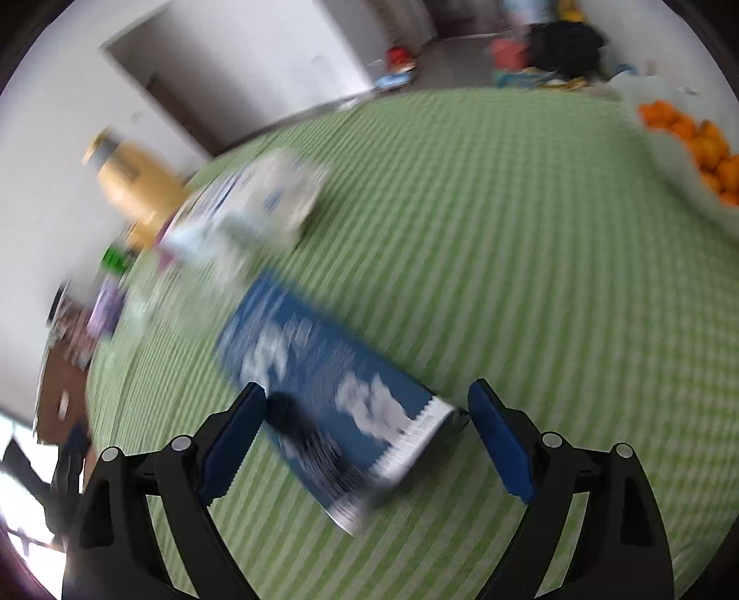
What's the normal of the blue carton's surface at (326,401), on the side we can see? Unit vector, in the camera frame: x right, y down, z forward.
(-0.44, -0.39, -0.81)
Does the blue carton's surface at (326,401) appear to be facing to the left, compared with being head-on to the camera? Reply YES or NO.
YES
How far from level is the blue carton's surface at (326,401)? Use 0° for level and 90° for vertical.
3°
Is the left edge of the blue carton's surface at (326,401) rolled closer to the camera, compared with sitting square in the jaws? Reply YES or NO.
NO
